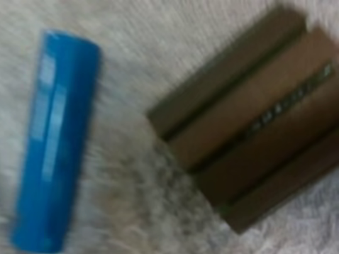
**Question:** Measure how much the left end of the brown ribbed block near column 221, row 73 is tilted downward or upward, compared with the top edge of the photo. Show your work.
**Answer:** Ends: left column 153, row 129; right column 299, row 10
Result: downward by 39°

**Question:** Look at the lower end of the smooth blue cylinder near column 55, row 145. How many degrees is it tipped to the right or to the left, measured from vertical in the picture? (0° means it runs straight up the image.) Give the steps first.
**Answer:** Ends: lower column 37, row 252; upper column 74, row 34
Result: to the left by 10°

